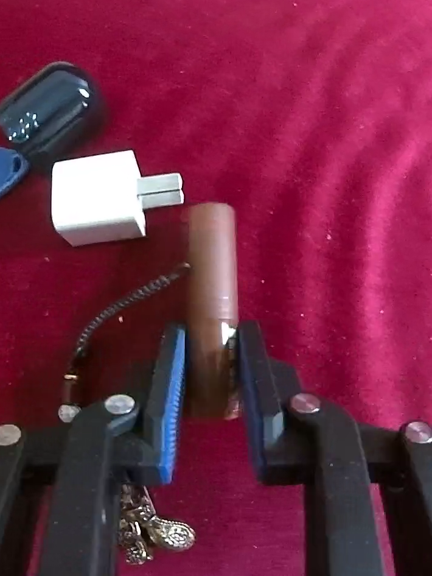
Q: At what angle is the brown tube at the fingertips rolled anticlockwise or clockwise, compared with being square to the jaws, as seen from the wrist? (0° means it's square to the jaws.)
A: 2° clockwise
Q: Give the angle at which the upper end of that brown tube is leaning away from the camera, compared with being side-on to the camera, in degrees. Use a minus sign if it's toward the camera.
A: 5
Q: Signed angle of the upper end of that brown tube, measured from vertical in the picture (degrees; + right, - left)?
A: 2
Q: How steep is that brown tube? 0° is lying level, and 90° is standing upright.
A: 2°
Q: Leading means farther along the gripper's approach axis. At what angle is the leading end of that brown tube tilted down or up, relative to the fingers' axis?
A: 59° up
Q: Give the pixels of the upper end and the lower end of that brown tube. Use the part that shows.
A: (215, 203) and (209, 417)
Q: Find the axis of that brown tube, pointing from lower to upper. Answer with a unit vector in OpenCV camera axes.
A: x=0.03, y=-0.99, z=0.15
